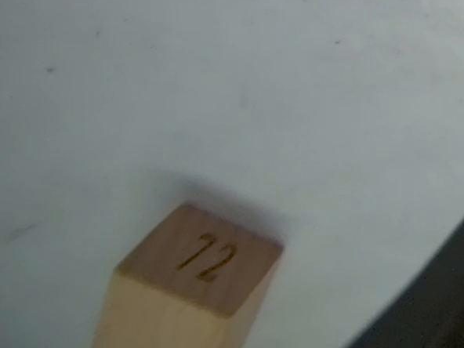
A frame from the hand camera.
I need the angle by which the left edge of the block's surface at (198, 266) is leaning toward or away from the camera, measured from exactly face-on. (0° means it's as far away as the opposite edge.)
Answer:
3 degrees toward
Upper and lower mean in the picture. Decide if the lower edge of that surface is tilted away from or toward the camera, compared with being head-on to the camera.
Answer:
toward
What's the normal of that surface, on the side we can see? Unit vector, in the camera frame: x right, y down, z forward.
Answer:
(0.08, -0.48, -0.88)
